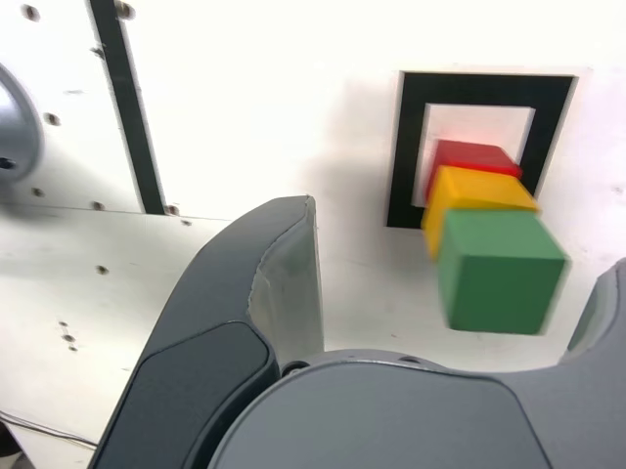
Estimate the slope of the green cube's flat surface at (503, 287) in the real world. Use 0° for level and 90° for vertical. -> 4°
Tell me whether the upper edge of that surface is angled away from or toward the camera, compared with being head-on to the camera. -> toward
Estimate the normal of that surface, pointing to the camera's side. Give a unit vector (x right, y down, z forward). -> x=-0.14, y=0.45, z=-0.88
